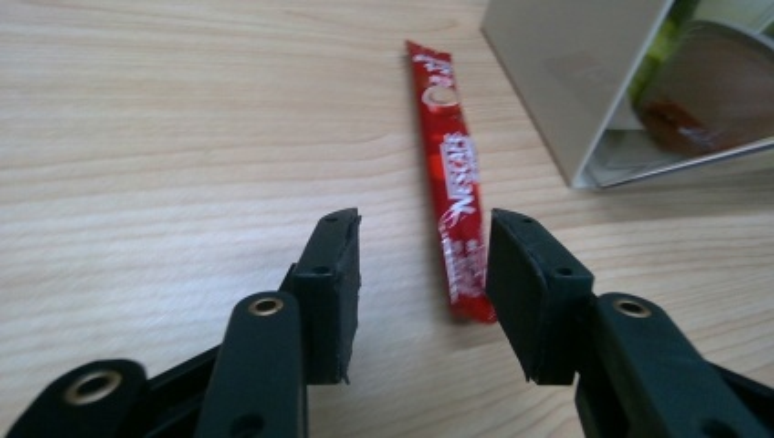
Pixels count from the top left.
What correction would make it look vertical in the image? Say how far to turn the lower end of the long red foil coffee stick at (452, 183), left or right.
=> Turn it 9° left
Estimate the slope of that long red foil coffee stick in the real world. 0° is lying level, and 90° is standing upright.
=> 1°
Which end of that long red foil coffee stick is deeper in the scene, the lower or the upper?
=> Upper
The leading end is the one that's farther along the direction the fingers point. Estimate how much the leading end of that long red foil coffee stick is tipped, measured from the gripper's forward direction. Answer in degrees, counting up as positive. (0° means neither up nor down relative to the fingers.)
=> 39
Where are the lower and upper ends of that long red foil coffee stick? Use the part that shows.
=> (474, 324) and (429, 36)
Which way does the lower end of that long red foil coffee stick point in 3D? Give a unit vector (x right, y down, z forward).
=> (0.03, 0.84, -0.55)
